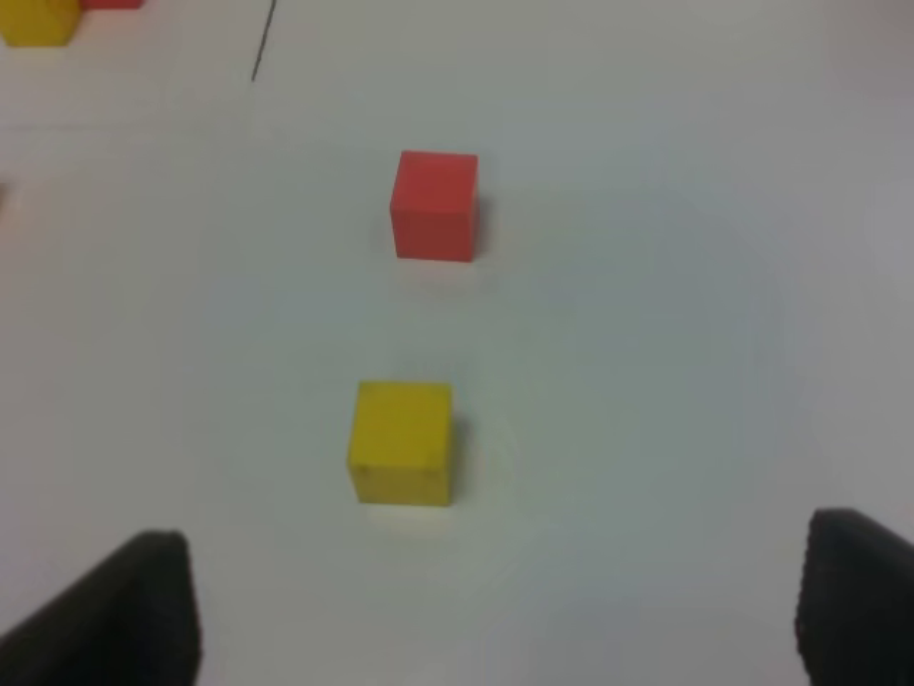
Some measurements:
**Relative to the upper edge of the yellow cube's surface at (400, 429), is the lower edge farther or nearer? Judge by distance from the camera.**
Nearer

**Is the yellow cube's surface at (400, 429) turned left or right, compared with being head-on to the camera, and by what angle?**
Left by 4 deg

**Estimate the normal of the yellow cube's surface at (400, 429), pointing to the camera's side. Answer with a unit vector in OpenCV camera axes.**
(-0.01, -0.53, -0.85)

